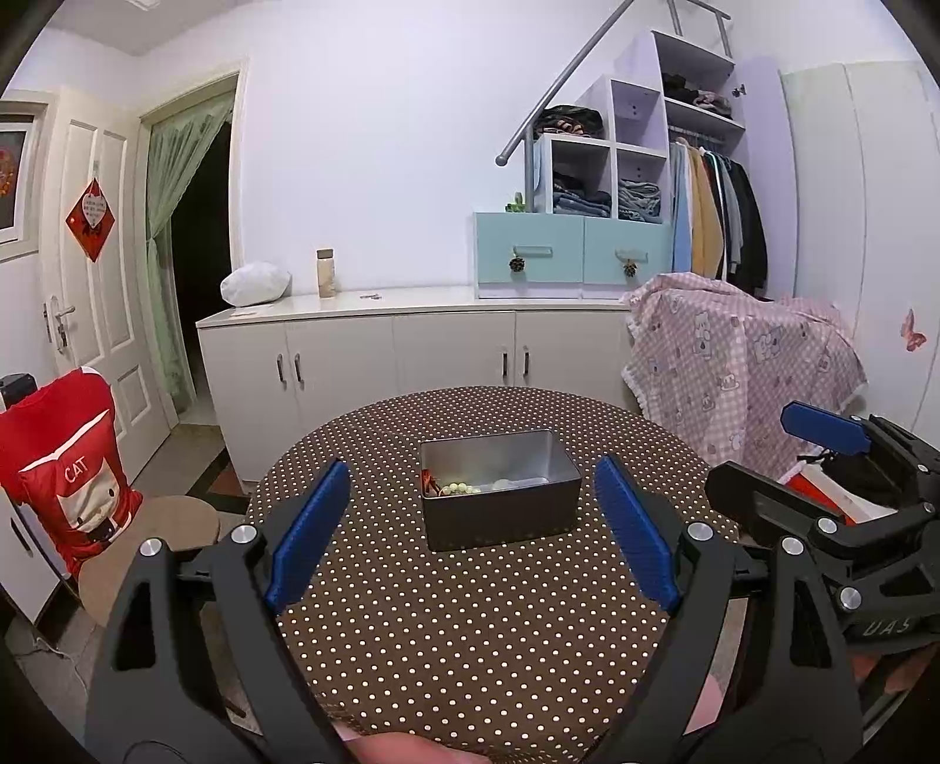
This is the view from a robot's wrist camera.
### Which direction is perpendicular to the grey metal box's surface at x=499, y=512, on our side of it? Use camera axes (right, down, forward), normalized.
[0.15, 0.37, -0.92]

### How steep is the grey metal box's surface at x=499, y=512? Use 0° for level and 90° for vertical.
89 degrees.

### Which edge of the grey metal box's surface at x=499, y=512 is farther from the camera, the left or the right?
Right.

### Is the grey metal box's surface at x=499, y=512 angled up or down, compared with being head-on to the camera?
Down.

